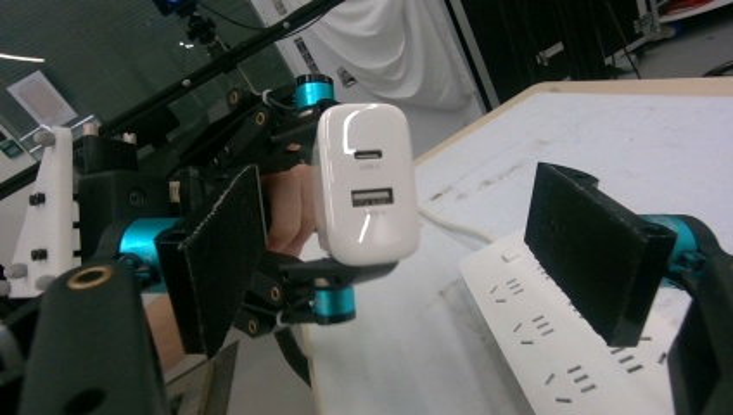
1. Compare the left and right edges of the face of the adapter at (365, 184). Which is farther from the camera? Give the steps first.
Normal (right, down, forward): x=0.19, y=-0.12, z=-0.97
Result: right
